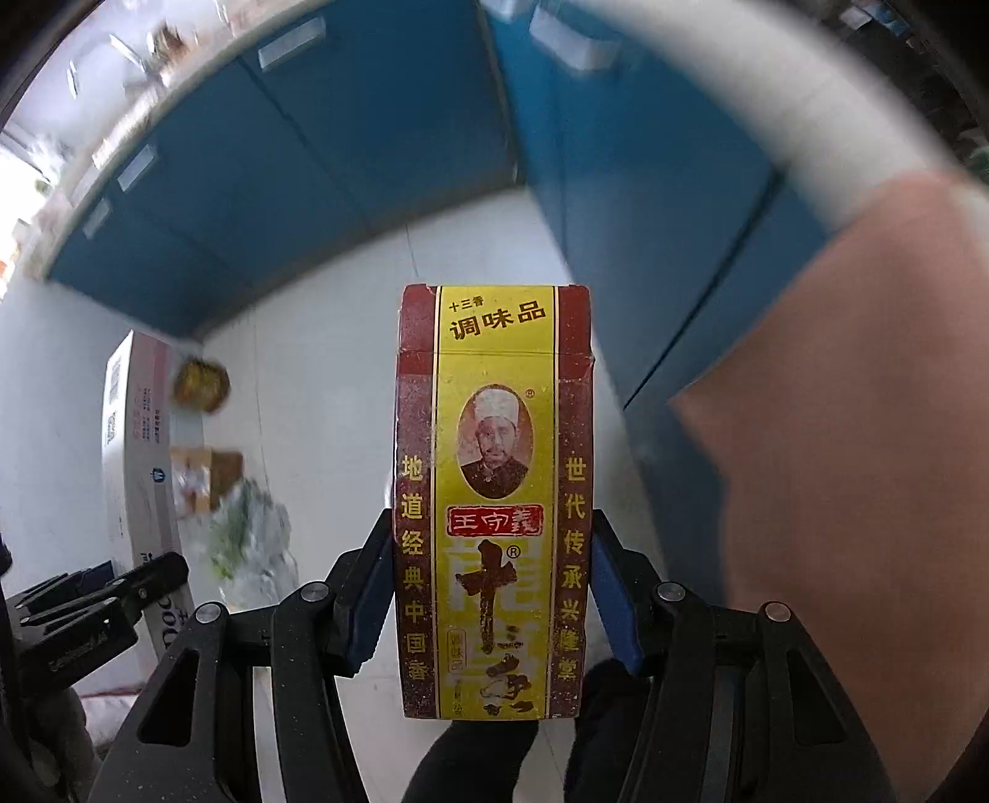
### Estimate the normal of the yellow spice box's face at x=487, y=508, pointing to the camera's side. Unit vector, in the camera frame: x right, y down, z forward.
(0.01, -0.15, -0.99)

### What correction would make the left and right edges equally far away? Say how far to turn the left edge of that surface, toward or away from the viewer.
0°

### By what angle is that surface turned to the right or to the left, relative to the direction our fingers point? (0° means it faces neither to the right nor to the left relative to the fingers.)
0°

